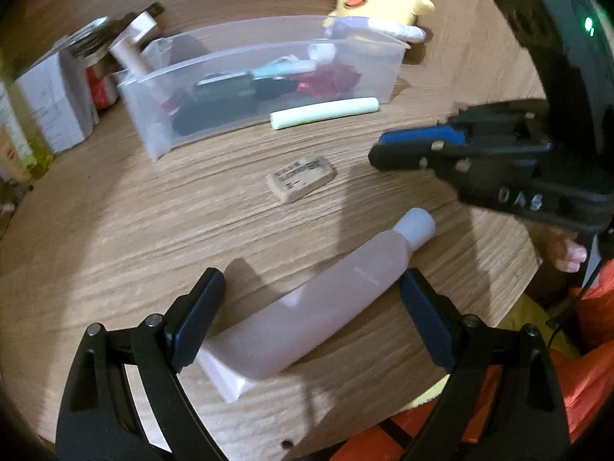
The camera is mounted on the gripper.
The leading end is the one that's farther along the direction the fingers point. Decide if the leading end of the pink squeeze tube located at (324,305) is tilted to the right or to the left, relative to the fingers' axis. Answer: to the right
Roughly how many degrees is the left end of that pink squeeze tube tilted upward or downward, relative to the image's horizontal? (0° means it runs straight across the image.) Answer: 37 deg downward
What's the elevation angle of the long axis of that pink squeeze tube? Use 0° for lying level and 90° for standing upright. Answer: 4 deg
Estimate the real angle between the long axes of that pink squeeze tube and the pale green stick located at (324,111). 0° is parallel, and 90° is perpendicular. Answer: 14 deg
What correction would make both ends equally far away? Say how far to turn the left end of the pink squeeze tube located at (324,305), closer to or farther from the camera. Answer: turn it 13 deg farther from the camera
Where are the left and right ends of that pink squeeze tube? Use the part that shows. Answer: (208,379) and (430,214)
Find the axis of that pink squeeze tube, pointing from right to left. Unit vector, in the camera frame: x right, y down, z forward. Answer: x=-0.80, y=0.53, z=-0.28
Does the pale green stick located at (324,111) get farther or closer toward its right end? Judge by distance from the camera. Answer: farther
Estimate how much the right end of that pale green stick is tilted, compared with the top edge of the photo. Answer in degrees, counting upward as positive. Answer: 10
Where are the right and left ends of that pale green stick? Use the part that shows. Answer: (379,103) and (270,122)
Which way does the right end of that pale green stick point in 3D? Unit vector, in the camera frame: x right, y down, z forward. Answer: x=0.92, y=-0.32, z=0.22
